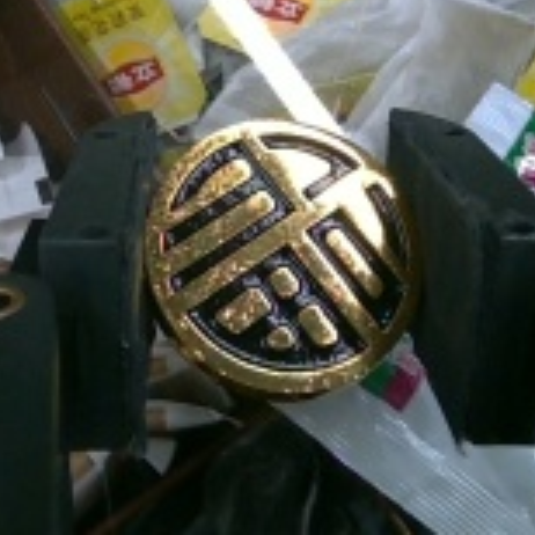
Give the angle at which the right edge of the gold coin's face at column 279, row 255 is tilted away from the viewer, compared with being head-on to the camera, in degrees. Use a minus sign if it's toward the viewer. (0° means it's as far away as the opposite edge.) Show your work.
Normal (right, down, forward): x=0.08, y=-0.23, z=-0.97
Result: 5
